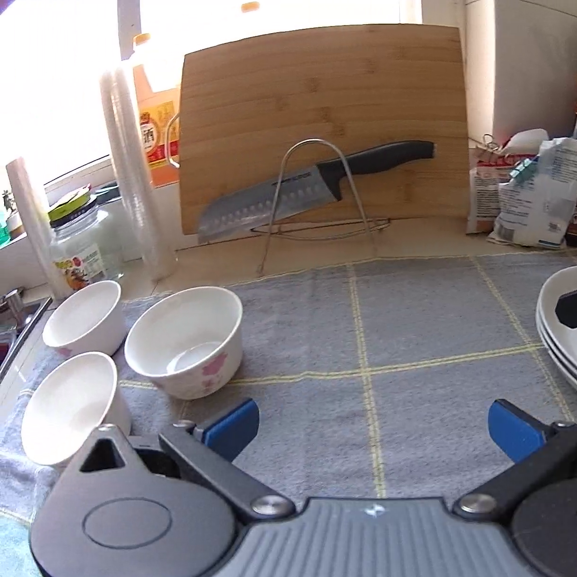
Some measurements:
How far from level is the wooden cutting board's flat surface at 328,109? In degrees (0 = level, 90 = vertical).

68 degrees

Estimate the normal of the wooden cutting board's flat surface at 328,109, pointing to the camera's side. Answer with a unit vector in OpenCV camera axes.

[-0.21, 0.22, -0.95]

